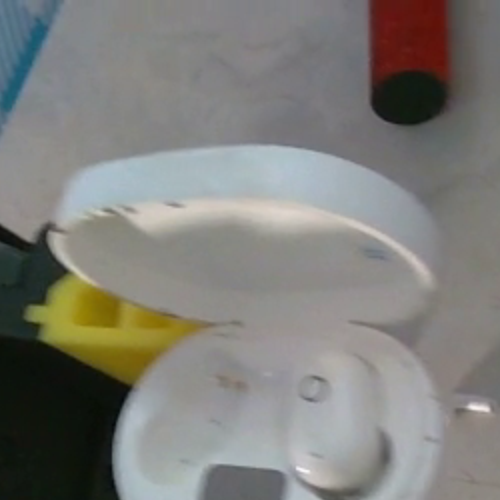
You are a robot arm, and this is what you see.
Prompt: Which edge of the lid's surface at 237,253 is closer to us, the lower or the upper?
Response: Upper

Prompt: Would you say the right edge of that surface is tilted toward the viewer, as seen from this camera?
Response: Yes

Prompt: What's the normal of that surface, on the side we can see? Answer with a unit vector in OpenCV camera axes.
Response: (-0.20, 0.88, -0.42)

